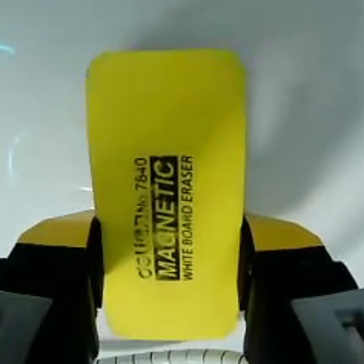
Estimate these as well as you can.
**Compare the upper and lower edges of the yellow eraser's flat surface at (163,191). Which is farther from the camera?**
Lower

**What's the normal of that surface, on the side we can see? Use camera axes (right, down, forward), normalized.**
(0.02, 0.28, -0.96)

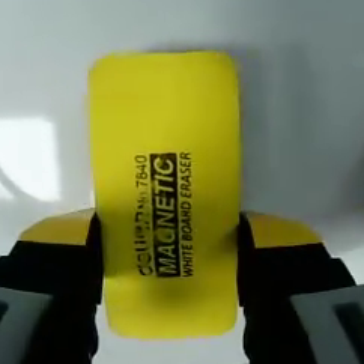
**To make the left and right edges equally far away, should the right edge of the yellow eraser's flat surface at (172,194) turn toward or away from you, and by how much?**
Turn it toward me by 2°

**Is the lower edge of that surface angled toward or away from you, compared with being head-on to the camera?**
Away

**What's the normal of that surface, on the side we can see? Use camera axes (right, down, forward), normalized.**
(0.06, 0.19, -0.98)

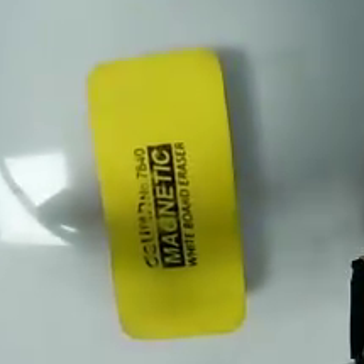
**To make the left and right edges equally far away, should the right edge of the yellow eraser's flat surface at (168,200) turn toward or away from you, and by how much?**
Turn it away from me by 6°

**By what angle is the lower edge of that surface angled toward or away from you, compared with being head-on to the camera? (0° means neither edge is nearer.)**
Away by 11°

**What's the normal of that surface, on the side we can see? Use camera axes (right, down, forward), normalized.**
(-0.06, 0.13, -0.99)

